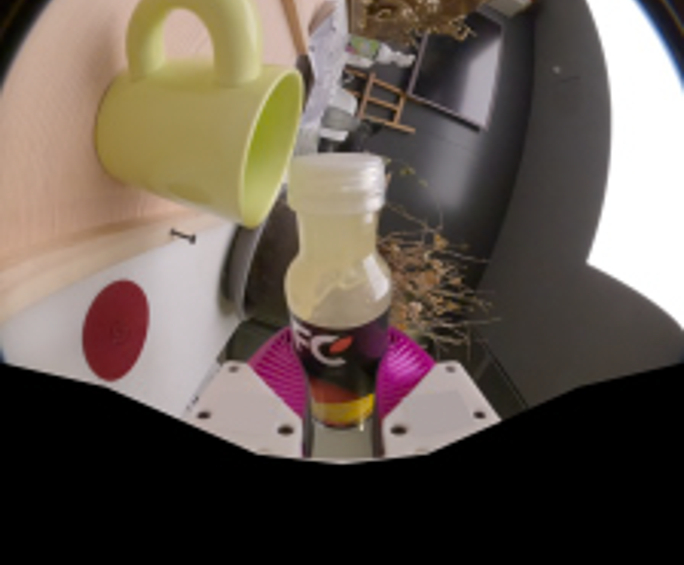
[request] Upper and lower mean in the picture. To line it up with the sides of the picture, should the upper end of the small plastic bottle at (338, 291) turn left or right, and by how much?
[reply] 0 degrees
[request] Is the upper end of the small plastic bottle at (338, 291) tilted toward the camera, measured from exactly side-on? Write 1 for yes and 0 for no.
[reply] 1
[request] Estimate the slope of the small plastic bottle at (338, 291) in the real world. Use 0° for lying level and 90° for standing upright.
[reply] 17 degrees
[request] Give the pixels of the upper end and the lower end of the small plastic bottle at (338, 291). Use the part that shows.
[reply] (338, 153) and (339, 426)
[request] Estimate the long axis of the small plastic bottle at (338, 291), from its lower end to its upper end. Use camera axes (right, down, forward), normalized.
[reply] [0.00, -0.90, -0.43]
